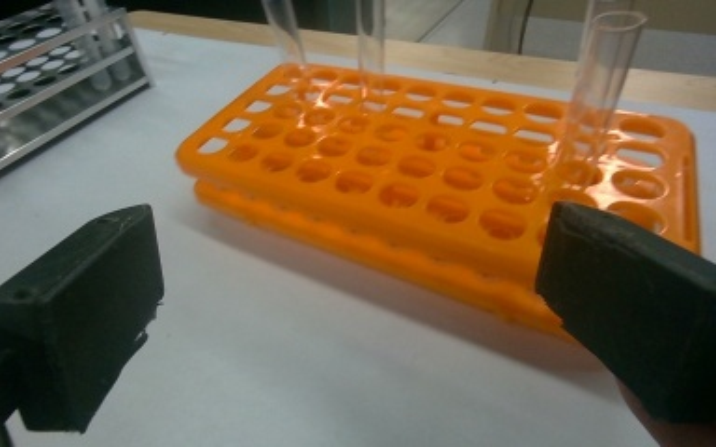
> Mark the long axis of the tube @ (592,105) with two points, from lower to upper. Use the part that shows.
(567,186) and (622,11)
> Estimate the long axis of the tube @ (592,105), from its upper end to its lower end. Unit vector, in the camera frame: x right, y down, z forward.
x=0.14, y=0.67, z=0.73
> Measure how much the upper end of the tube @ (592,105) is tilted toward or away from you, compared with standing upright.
4 deg toward me
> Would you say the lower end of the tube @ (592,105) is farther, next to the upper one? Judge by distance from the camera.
yes
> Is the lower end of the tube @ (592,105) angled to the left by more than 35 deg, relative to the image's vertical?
no
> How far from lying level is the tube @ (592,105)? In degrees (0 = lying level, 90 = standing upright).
84 deg
